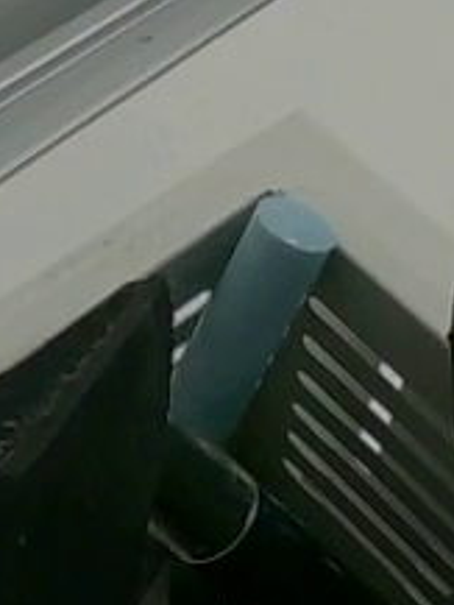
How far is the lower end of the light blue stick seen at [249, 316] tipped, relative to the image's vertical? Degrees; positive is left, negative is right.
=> 26
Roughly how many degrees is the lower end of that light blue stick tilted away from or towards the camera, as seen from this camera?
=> 35 degrees away
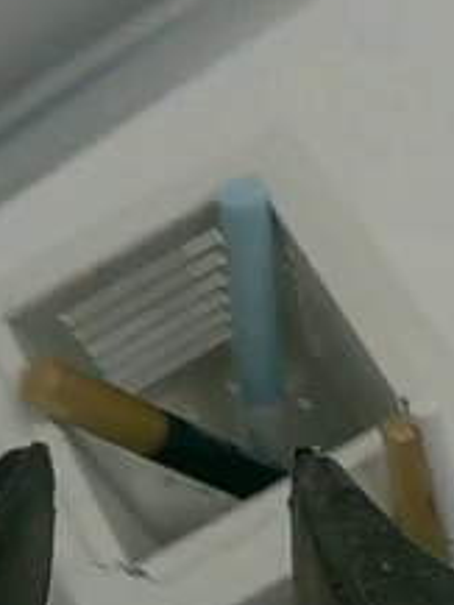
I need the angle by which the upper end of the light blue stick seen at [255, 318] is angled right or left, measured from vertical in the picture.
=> 4 degrees left
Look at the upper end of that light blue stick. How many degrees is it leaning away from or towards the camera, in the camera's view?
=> 36 degrees towards
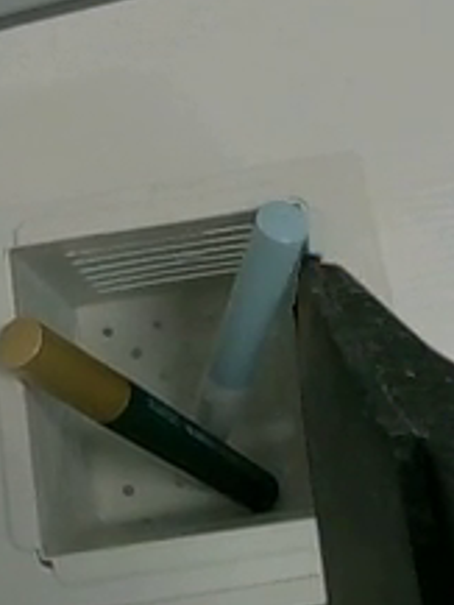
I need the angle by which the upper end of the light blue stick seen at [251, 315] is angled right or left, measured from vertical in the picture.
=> 20 degrees right
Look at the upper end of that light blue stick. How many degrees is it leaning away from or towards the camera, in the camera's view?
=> 52 degrees towards
